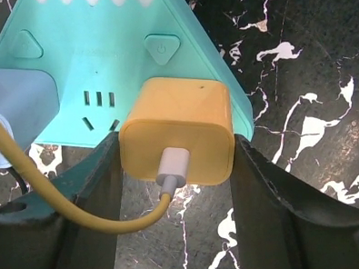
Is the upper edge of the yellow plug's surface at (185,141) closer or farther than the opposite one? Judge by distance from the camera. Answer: closer
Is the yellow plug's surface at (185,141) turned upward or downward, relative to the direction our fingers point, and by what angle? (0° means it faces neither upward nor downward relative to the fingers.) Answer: up by 29 degrees
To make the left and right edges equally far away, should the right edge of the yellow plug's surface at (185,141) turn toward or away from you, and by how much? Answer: turn it away from me by 5 degrees
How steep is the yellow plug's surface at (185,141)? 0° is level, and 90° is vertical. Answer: 10 degrees
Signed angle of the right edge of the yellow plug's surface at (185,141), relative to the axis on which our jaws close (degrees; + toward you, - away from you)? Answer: 5
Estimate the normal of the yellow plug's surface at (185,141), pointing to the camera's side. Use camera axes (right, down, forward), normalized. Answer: [-0.10, 0.45, -0.89]
